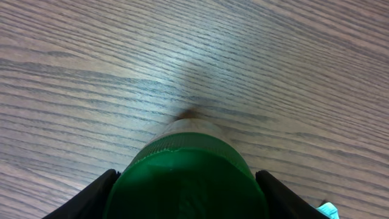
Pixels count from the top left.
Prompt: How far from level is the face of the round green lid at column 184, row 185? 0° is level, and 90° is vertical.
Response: 3°

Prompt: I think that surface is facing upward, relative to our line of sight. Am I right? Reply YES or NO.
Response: NO

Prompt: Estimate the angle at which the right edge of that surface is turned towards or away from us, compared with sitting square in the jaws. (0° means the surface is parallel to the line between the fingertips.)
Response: 2° away

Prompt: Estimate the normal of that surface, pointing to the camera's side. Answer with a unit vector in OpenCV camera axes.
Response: x=0.03, y=0.09, z=-1.00

